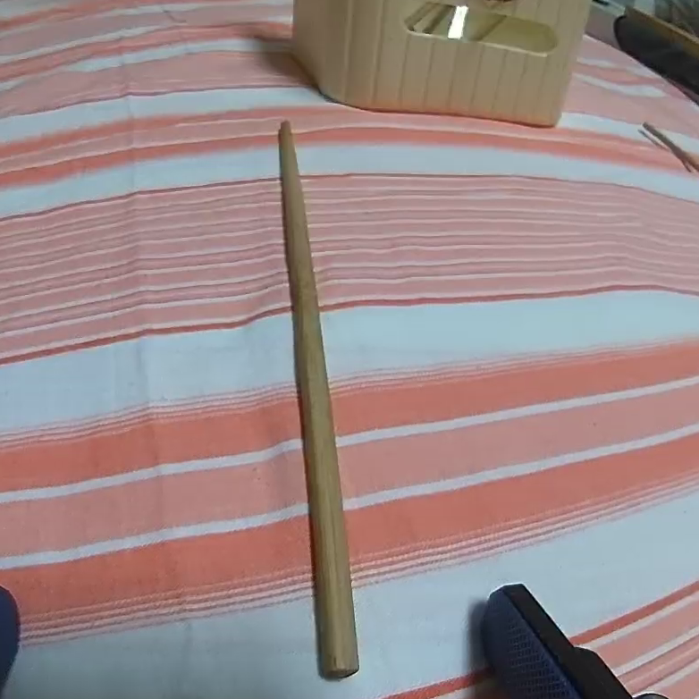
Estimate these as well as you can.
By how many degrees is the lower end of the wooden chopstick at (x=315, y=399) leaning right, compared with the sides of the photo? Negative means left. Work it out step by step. Ends: lower (x=336, y=678); upper (x=281, y=122)
Result: 6
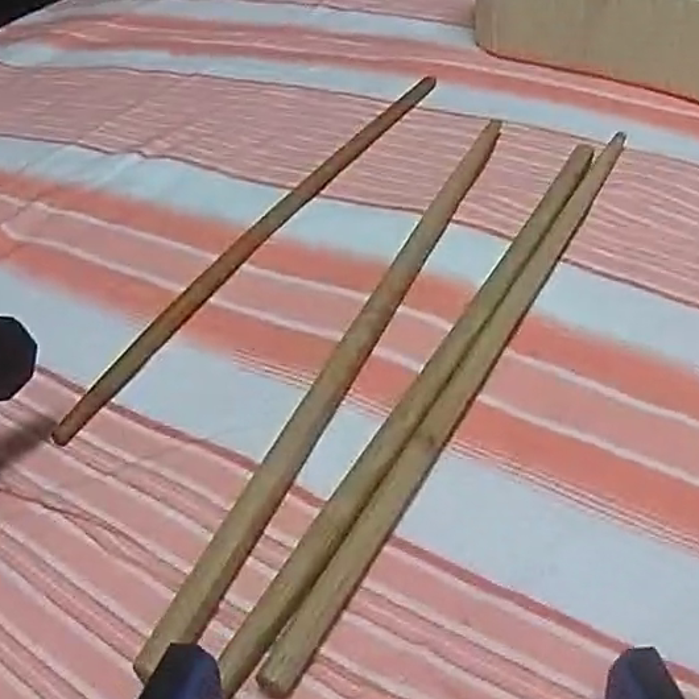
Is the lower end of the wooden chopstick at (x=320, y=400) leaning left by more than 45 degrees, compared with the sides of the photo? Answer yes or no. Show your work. Ends: lower (x=150, y=683); upper (x=500, y=123)
Result: No.
